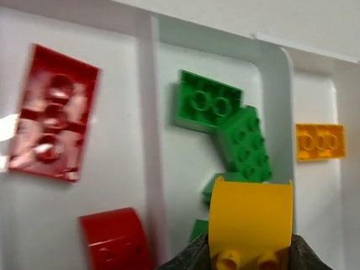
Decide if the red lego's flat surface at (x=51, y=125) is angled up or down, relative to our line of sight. Up
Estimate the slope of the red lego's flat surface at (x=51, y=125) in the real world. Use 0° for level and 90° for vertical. 1°
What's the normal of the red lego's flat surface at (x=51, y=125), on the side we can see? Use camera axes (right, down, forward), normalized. [0.40, -0.15, -0.91]
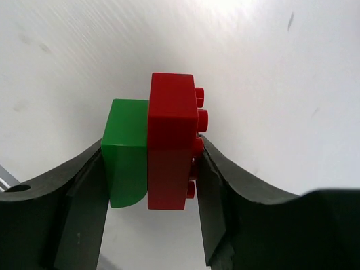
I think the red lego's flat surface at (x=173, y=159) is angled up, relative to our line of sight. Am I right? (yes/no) No
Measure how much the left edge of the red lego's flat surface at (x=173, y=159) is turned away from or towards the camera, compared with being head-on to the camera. Towards the camera by 1°
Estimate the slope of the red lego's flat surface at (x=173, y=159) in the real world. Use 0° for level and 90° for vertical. 19°
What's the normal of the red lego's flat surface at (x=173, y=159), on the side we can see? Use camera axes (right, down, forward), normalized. [0.03, 0.65, -0.76]
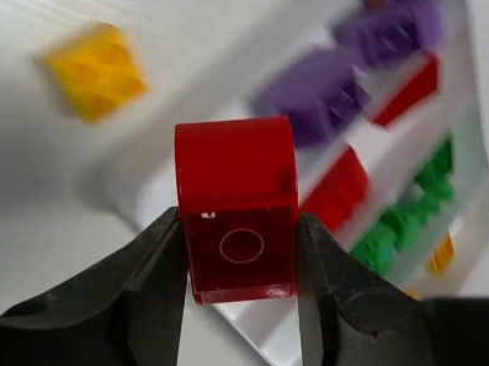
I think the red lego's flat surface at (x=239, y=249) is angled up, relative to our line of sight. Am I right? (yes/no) No
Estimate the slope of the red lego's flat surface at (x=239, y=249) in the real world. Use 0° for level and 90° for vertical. 35°
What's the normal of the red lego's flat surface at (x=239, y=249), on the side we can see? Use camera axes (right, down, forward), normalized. [0.07, 0.57, -0.82]
